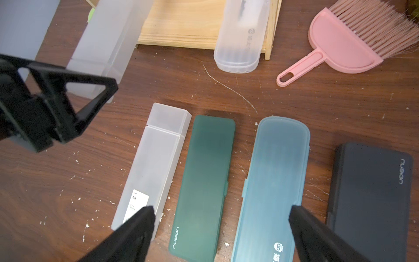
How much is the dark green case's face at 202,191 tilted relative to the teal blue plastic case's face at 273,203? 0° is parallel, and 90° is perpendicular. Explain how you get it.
Normal (right, down, forward): x=-0.24, y=-0.24, z=-0.94
Other normal: x=-0.27, y=-0.26, z=-0.93
Result: 2 degrees.
